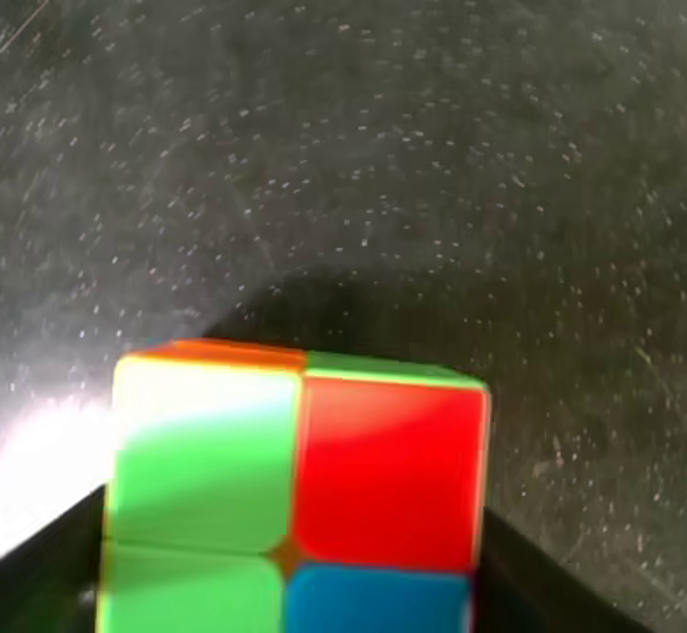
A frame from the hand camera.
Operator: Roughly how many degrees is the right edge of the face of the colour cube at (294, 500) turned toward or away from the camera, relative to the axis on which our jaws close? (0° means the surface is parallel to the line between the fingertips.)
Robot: 2 deg toward
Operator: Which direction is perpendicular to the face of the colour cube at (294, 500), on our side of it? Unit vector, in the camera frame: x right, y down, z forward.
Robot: [0.07, -0.01, -1.00]
